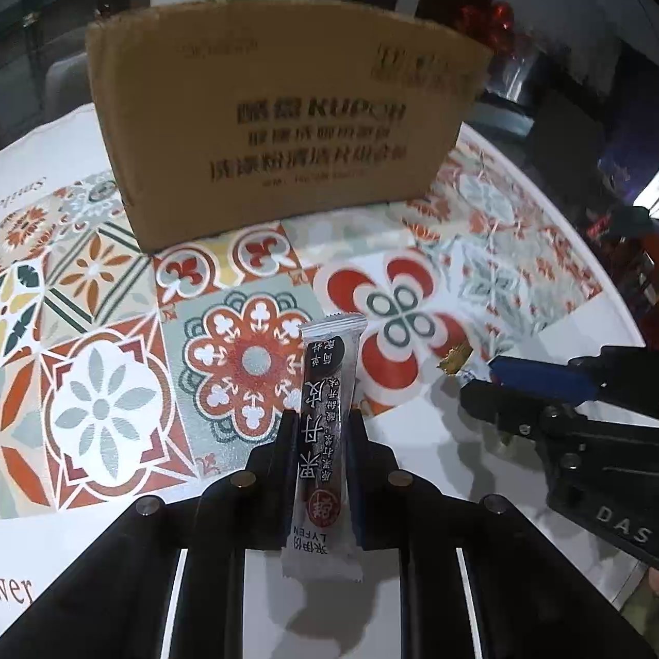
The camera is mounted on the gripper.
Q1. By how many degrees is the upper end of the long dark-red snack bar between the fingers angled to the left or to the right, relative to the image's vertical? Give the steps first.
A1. Ends: upper column 330, row 315; lower column 318, row 580
Result: To the right by 3 deg.

